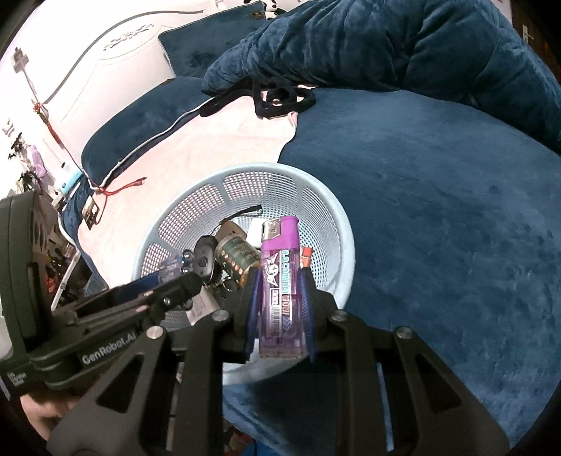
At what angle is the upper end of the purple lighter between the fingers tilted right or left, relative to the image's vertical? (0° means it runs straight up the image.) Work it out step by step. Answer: Ends: upper column 279, row 216; lower column 280, row 358
Result: 0°
